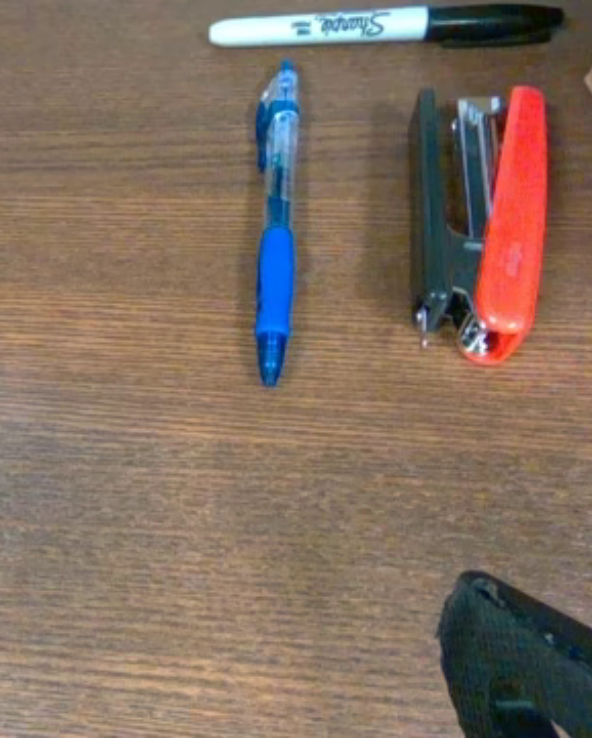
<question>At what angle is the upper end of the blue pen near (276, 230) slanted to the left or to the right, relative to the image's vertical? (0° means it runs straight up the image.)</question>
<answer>1 deg right.</answer>
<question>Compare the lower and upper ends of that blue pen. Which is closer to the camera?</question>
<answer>Lower.</answer>
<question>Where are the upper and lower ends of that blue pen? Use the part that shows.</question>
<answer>(277, 60) and (274, 386)</answer>
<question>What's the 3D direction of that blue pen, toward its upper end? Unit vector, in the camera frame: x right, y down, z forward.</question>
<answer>[0.00, -0.86, 0.51]</answer>
